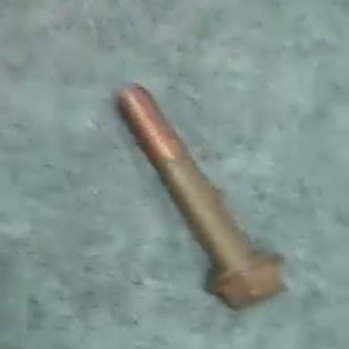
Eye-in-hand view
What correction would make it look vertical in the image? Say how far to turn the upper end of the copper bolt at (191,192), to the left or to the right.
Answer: Turn it right by 33 degrees.
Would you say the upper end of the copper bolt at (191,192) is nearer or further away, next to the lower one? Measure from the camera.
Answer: Further away.
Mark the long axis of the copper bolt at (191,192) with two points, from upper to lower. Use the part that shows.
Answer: (125,88) and (260,300)
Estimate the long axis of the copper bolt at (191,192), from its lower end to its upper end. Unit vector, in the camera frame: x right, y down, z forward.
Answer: (-0.48, -0.81, 0.32)
